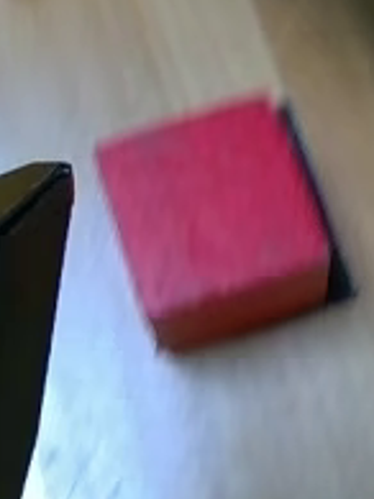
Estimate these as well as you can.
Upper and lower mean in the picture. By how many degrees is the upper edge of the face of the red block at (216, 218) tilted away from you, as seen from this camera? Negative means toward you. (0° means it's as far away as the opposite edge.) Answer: 17
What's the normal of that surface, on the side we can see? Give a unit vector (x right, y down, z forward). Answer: x=-0.08, y=-0.26, z=-0.96
